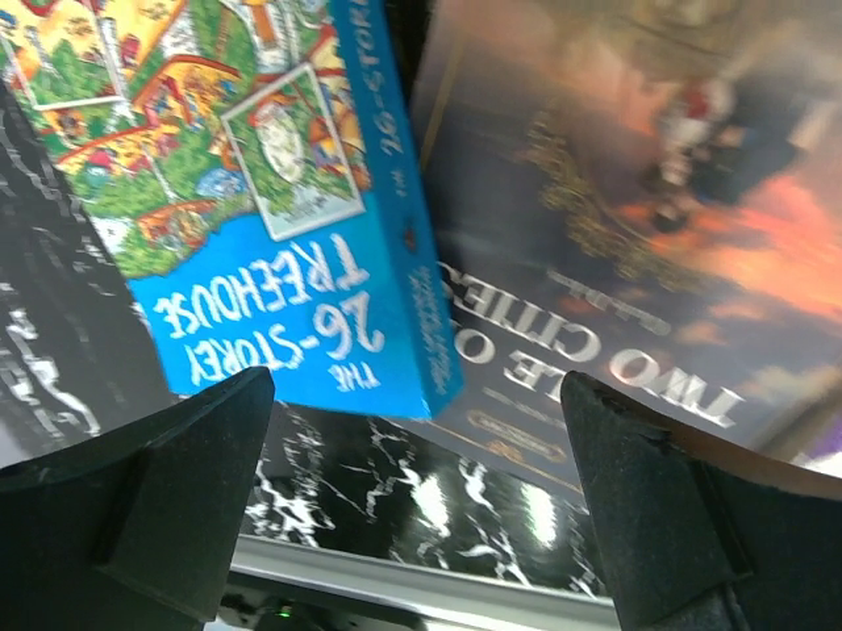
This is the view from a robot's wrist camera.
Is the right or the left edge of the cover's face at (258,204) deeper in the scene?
left

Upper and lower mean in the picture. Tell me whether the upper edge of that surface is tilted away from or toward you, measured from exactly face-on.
toward

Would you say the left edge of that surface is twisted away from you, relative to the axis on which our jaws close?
yep

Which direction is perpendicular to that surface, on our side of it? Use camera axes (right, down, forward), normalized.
x=-0.47, y=0.40, z=-0.79

